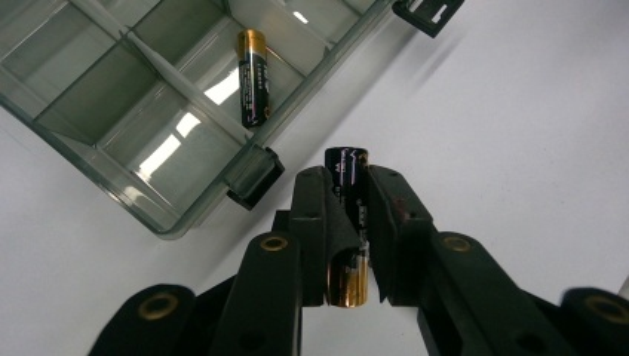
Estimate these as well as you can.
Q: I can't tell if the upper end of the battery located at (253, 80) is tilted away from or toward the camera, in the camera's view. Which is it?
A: away
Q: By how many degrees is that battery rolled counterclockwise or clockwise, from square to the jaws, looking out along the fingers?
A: 5 degrees counterclockwise
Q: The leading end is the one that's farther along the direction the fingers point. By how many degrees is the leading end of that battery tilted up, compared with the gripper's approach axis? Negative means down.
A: 68
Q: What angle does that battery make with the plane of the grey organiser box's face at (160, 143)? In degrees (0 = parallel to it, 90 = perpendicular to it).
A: 2 degrees
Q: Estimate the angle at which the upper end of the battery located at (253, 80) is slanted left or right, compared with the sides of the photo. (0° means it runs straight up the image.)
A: 4 degrees left
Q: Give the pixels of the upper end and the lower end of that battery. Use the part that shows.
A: (250, 30) and (257, 126)
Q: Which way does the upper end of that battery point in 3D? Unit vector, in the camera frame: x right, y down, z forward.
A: (-0.08, -0.99, 0.08)
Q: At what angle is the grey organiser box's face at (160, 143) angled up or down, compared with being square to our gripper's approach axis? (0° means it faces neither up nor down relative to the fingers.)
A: 25 degrees up
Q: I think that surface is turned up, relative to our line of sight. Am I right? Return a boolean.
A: true
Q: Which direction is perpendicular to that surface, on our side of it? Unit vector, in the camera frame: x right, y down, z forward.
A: (0.10, -0.13, -0.99)
